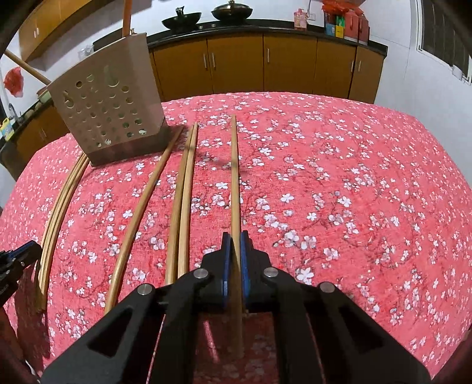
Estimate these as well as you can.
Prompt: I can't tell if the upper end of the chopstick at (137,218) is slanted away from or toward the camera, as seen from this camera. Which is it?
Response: Away.

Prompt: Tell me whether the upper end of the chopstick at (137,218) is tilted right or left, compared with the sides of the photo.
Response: Right.

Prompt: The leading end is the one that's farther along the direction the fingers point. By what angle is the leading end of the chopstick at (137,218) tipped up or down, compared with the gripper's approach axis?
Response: Up by 38 degrees.

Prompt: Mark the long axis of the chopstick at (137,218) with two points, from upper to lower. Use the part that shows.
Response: (182,125) and (108,315)

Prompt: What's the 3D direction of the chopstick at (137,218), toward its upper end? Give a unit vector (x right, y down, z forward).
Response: (0.11, -0.79, 0.60)

